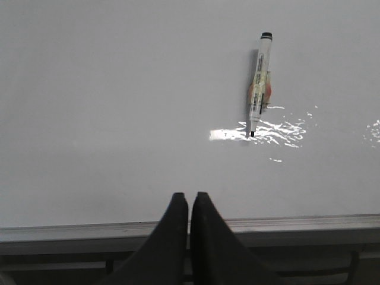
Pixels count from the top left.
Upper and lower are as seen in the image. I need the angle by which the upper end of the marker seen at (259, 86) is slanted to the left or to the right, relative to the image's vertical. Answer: to the right by 8°
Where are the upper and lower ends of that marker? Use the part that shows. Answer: (267, 32) and (252, 136)
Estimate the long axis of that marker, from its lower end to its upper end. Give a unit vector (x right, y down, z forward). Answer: x=0.14, y=-0.99, z=-0.02
